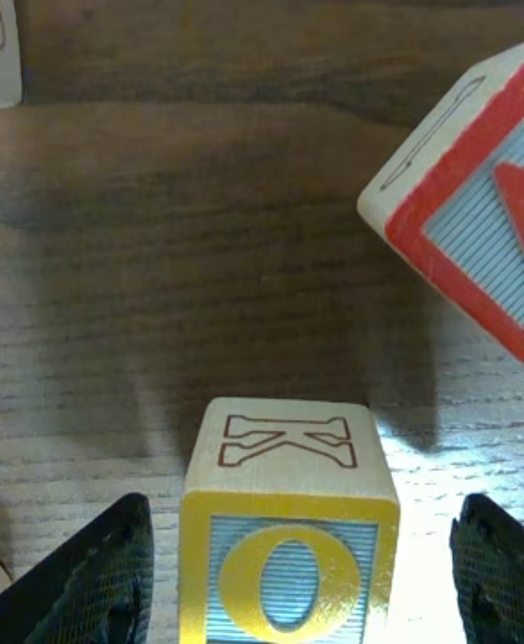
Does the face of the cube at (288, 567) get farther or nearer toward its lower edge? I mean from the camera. Farther
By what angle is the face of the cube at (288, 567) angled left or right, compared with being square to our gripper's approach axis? Right by 2 degrees
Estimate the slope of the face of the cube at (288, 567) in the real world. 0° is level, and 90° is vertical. 2 degrees
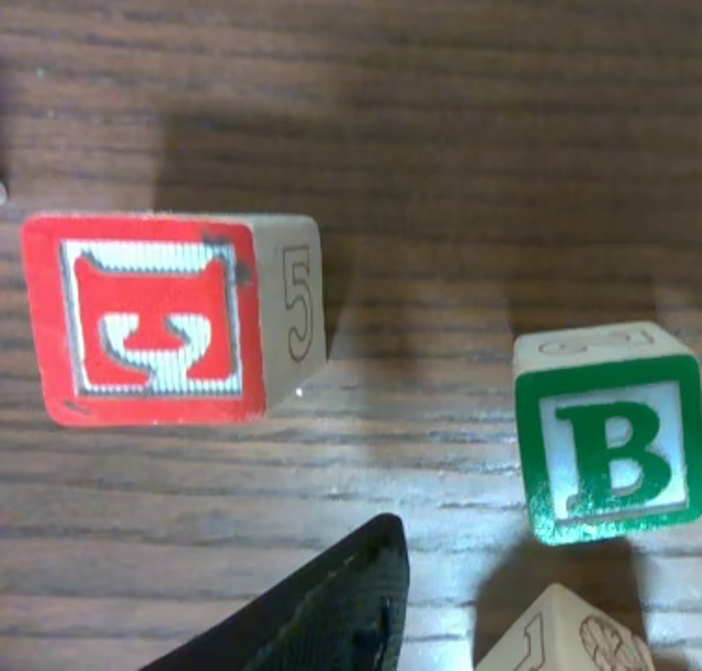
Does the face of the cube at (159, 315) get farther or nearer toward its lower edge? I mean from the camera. Farther
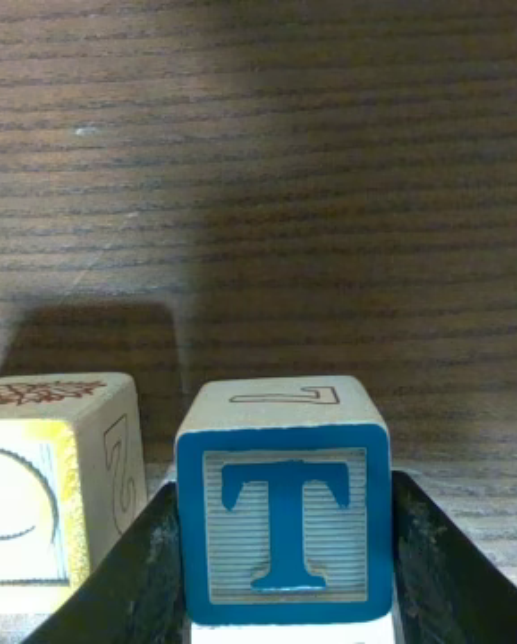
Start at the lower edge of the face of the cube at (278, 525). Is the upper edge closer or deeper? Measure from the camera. Closer
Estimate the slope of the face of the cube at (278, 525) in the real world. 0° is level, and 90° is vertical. 4 degrees
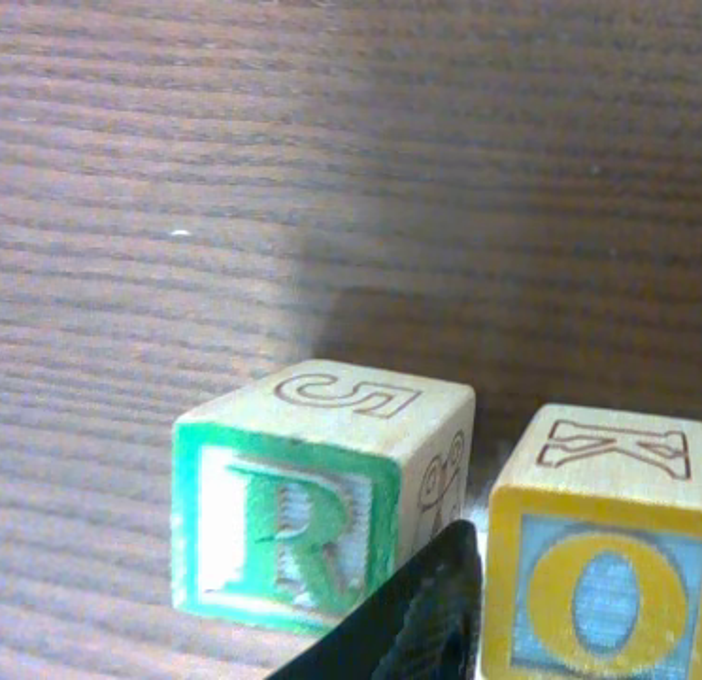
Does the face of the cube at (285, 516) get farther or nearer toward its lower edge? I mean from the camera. Farther
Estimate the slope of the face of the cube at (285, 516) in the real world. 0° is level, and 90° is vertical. 2 degrees
